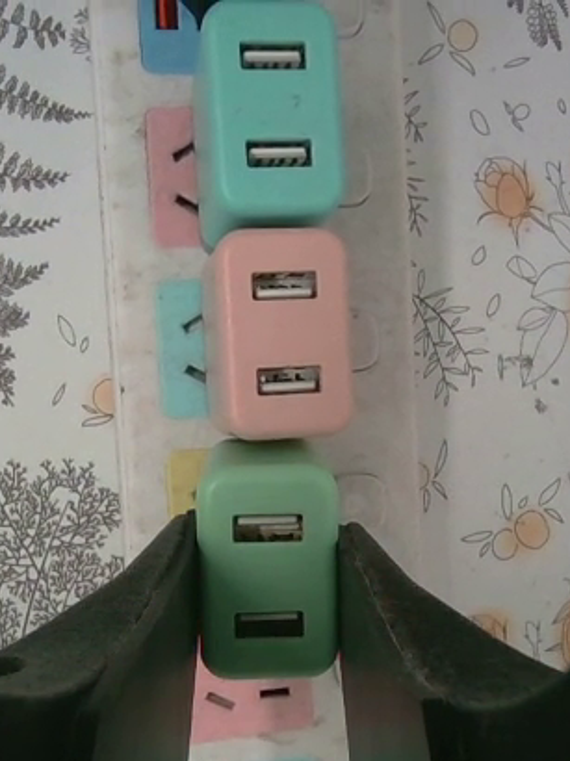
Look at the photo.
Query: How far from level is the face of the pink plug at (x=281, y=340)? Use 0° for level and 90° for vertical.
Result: 1 degree
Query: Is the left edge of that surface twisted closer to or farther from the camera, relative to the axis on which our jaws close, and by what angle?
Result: Closer to the camera by 7 degrees
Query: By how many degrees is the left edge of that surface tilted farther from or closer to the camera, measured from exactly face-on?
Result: Closer to the camera by 7 degrees
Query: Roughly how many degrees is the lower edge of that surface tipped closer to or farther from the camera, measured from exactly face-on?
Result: Closer to the camera by 4 degrees
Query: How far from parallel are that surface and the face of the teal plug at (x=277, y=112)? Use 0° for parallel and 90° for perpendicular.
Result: 2 degrees
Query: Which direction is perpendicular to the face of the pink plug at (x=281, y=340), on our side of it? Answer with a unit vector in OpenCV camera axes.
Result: x=0.13, y=-0.01, z=-0.99
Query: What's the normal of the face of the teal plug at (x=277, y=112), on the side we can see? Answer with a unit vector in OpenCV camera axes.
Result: x=0.16, y=-0.03, z=-0.99
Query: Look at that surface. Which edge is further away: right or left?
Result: The right edge
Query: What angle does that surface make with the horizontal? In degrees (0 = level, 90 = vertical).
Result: 1 degree
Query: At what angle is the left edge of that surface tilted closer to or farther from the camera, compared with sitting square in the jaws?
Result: Closer to the camera by 9 degrees
